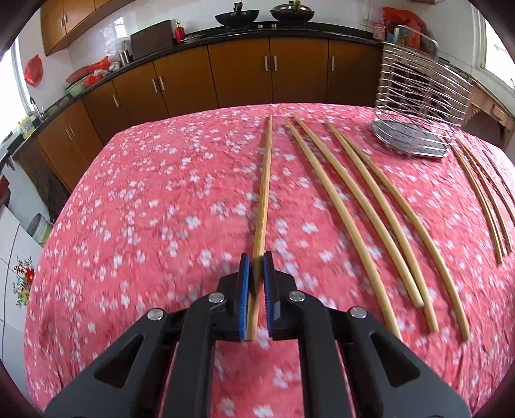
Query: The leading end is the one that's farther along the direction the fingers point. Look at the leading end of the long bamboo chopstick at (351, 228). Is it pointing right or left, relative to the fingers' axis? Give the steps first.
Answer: Ends: upper (286, 121); lower (397, 342)
Axis, lower to upper (right, down, forward): [-0.19, -0.76, 0.62]
Fingers: [-0.01, -0.26, 0.96]
Result: left
